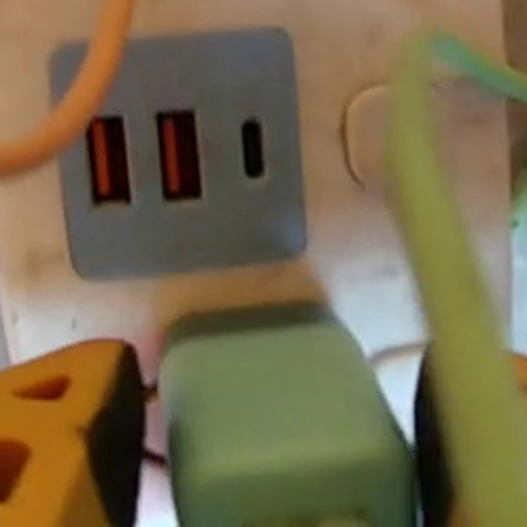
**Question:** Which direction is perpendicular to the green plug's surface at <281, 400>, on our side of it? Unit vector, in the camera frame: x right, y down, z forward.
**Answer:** x=-0.07, y=-0.92, z=-0.38

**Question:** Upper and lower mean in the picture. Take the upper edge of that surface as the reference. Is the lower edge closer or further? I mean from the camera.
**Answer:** Closer.

